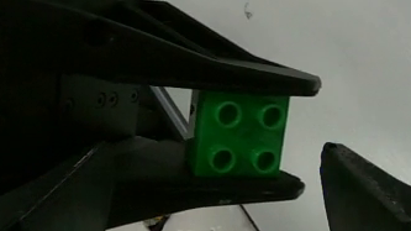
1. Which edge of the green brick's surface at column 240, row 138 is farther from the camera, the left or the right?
The right edge
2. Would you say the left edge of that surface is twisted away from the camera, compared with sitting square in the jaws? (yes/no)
No
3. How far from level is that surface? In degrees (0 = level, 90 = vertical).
64°
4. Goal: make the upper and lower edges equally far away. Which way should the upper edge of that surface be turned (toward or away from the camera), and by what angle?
Turn it away from the camera by 21°
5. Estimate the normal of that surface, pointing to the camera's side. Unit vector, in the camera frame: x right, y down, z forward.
x=0.22, y=0.30, z=-0.93
